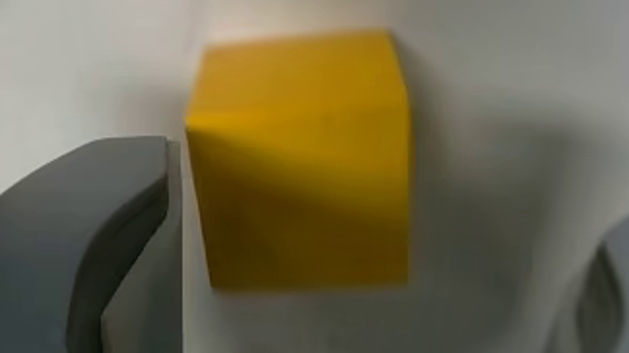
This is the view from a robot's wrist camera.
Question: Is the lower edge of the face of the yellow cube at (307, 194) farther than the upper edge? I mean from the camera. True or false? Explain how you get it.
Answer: Normal (right, down, forward): x=0.06, y=0.37, z=-0.93
Result: true

